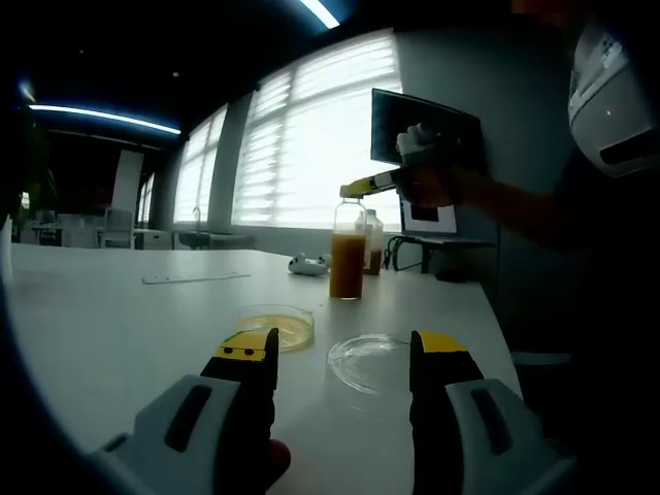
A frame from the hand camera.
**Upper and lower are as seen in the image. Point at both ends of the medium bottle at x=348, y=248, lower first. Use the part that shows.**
x=343, y=298 and x=352, y=199

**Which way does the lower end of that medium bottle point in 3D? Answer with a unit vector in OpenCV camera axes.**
(-0.08, 1.00, 0.05)

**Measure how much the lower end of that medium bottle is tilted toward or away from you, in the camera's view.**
3° away.

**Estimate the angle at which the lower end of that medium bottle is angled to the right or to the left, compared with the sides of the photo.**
5° left.

